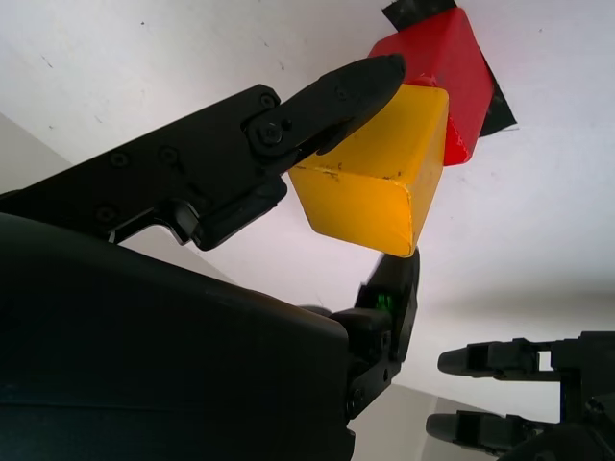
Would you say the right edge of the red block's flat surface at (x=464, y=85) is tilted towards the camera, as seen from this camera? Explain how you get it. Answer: Normal (right, down, forward): x=0.67, y=-0.02, z=-0.74
Result: No.
